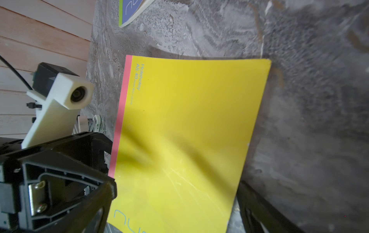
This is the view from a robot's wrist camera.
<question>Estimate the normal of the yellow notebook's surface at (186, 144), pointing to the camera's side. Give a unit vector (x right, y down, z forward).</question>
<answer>(-0.49, 0.01, -0.87)</answer>
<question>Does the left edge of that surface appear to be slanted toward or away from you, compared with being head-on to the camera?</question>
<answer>away</answer>
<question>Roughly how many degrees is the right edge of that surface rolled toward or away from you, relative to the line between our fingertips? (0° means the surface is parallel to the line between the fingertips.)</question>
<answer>33° toward</answer>
